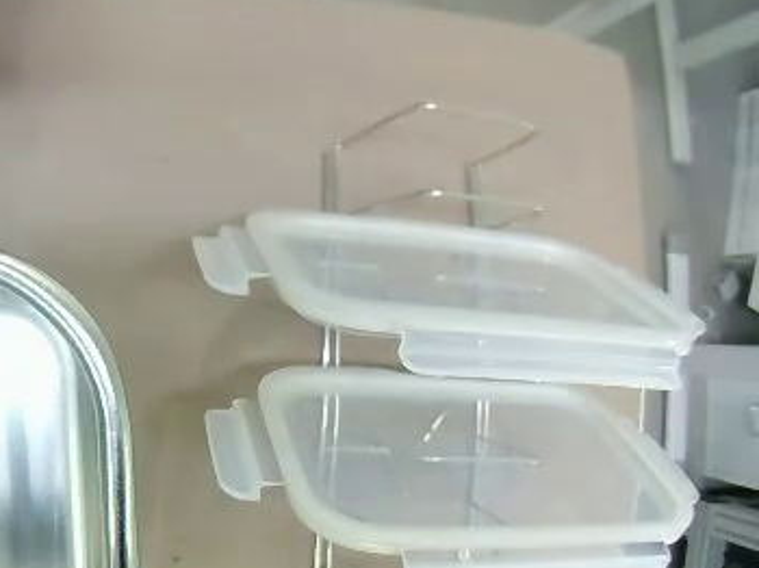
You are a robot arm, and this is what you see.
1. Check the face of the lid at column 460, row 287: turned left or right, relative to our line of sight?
Right.
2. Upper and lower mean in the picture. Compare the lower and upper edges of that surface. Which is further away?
Upper.
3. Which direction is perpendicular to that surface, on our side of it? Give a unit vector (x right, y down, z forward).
[0.16, -0.95, -0.26]
